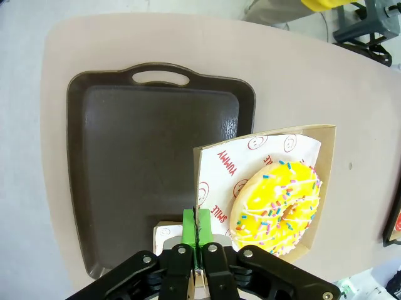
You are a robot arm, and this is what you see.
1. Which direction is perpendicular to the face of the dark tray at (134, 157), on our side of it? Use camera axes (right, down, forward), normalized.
[0.11, 0.20, -0.97]
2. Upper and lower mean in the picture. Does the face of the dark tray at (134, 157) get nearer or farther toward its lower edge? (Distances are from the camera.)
Farther.
